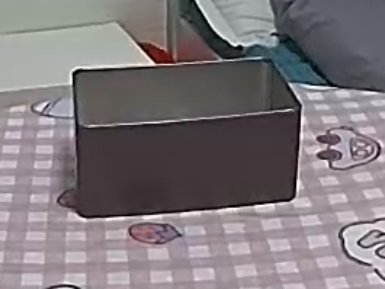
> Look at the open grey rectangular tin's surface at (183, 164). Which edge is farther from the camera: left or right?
Right
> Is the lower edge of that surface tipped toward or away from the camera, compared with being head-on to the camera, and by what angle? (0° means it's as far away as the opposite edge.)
28° away
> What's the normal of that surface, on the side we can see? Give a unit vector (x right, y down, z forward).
(0.16, 0.45, -0.88)
